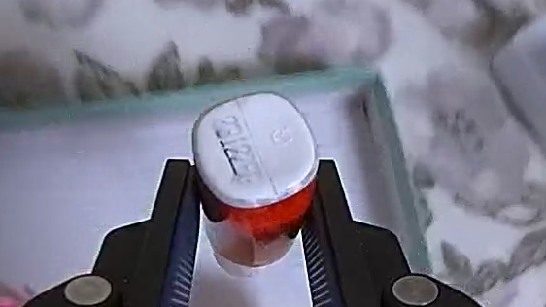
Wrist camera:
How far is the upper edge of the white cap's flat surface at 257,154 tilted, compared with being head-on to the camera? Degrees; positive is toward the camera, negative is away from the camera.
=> -29
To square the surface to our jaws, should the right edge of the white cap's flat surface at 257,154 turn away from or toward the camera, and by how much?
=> turn it toward the camera by 3 degrees
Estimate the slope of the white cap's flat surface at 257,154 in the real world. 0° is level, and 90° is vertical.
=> 12 degrees
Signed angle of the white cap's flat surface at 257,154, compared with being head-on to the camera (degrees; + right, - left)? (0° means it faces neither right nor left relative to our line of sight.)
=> 5
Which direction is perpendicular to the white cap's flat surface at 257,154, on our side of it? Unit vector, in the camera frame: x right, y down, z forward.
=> [0.10, -0.48, -0.87]
